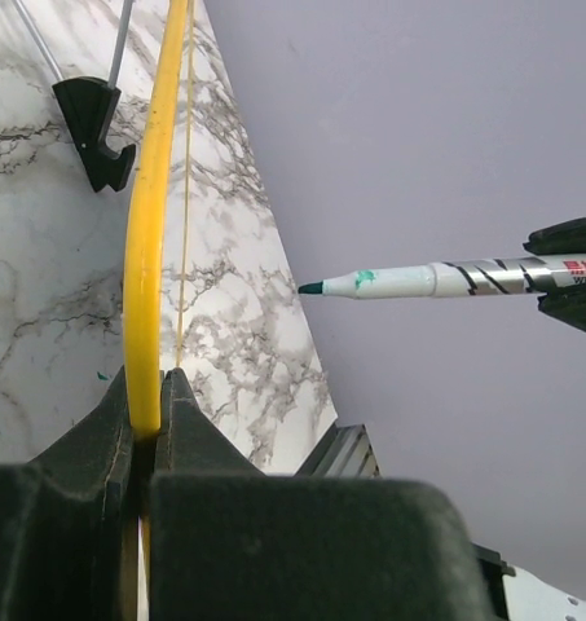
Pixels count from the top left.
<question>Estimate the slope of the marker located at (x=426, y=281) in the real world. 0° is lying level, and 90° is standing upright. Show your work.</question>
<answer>Ends: right (x=585, y=272); left (x=299, y=288)
Axis, left to right (right, down, forward): (1.00, -0.05, 0.02)
Up: (0.90, -0.26, -0.34)
Result: 65 degrees</answer>
